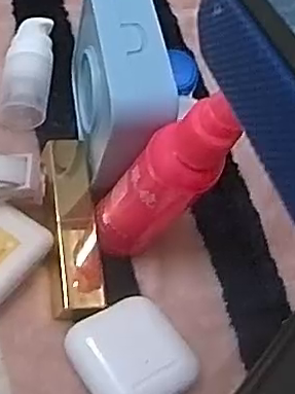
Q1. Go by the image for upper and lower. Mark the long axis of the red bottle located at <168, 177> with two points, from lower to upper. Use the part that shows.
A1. <100, 249> and <230, 100>

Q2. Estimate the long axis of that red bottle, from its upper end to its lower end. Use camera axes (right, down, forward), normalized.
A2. [-0.43, 0.51, 0.74]

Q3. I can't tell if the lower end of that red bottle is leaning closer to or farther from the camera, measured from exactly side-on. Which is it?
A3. Farther

